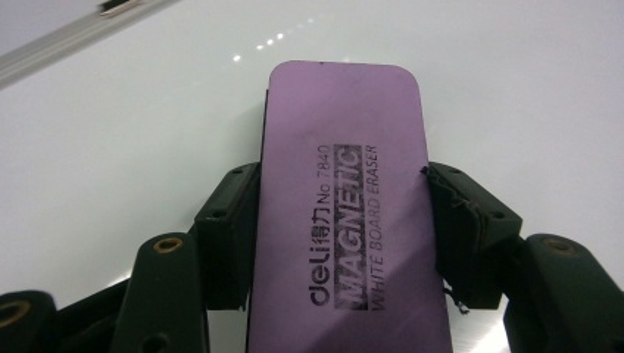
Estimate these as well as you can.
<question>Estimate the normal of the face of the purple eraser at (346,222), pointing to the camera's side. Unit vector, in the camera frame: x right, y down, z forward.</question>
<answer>x=0.05, y=-0.37, z=-0.93</answer>
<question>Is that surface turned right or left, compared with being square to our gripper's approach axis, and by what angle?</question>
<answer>right by 4°</answer>
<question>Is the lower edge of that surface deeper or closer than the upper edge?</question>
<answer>closer</answer>
